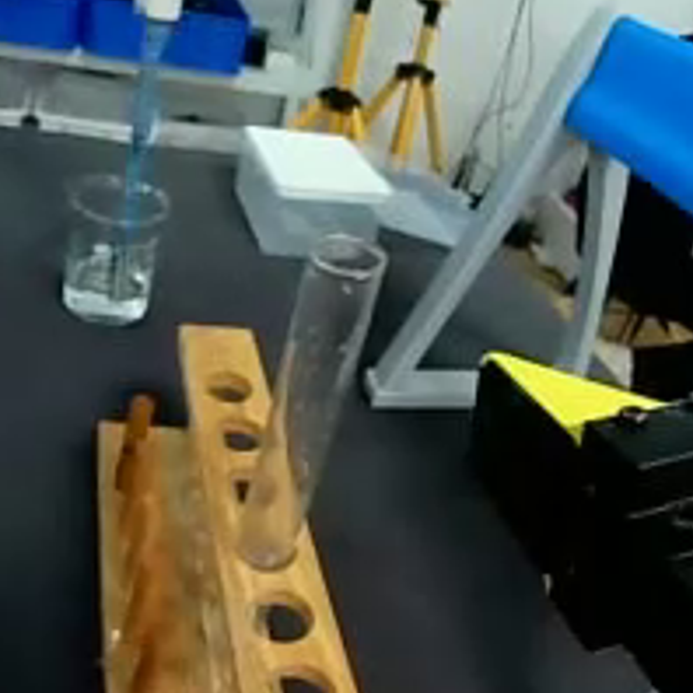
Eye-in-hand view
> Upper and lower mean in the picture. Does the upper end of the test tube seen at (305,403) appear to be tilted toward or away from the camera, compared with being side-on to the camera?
Toward
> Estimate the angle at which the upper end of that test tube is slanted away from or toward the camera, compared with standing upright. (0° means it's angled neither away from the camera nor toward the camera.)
2° toward
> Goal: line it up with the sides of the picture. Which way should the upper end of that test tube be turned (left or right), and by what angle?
Turn it 16° left
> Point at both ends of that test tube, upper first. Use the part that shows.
(349,236) and (256,567)
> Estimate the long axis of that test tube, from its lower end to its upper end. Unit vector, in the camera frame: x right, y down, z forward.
[0.22, -0.78, -0.58]
